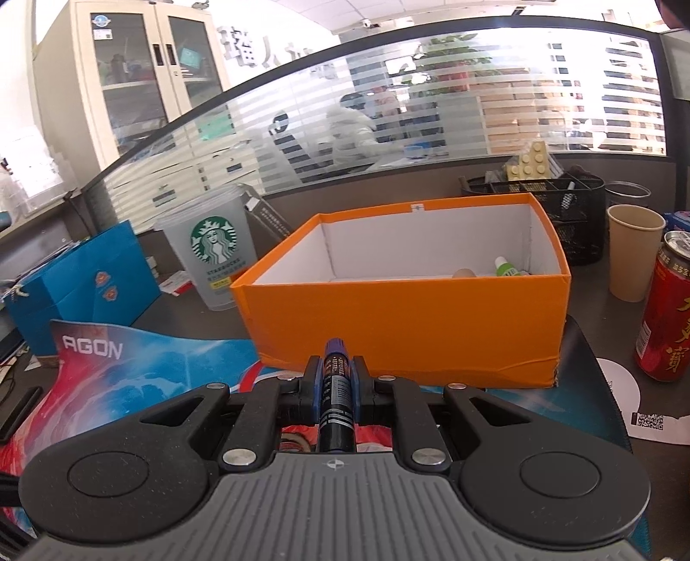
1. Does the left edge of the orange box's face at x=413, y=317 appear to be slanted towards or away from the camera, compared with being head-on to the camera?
Away
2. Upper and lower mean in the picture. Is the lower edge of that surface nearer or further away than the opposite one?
Further away
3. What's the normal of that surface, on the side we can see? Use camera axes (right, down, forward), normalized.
x=-0.37, y=0.49, z=-0.79
